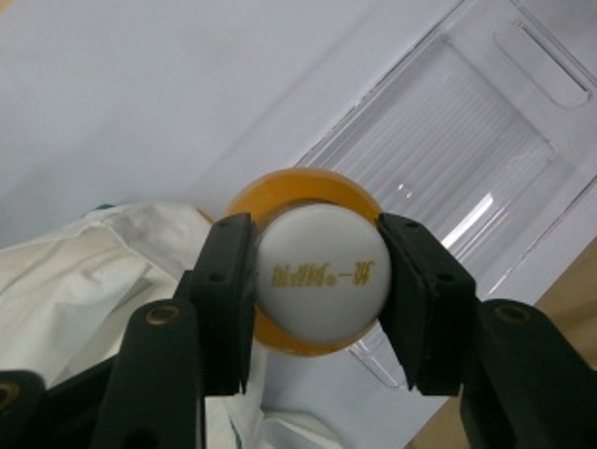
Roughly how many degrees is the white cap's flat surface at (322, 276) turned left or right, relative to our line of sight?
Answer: 8 deg right
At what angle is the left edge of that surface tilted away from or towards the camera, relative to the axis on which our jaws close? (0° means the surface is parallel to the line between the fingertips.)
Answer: 1 deg towards
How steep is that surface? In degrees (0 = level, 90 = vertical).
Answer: 4 deg
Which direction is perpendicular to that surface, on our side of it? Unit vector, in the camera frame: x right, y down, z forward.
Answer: [0.07, 0.04, -1.00]
